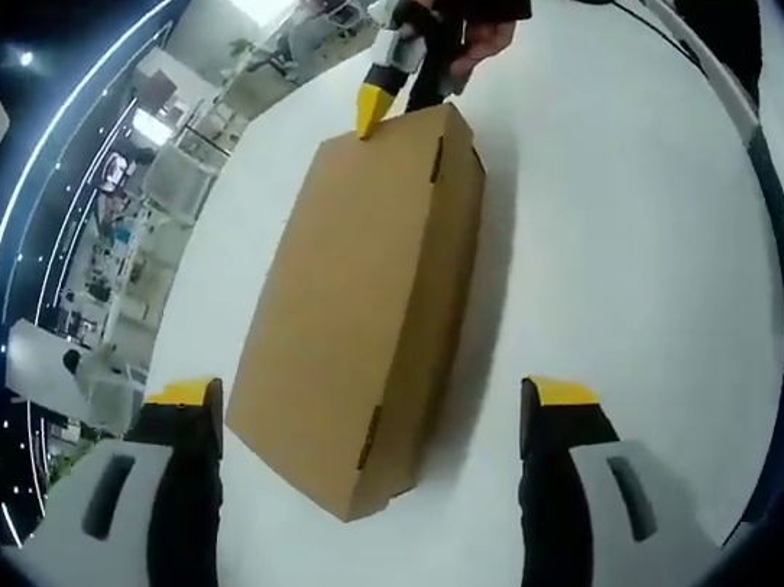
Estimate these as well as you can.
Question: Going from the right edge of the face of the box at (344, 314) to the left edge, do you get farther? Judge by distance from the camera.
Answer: Yes.

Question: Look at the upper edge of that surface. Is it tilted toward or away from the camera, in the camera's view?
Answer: Away from the camera.

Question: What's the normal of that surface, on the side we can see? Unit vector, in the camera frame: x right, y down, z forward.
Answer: [-0.54, -0.30, -0.79]

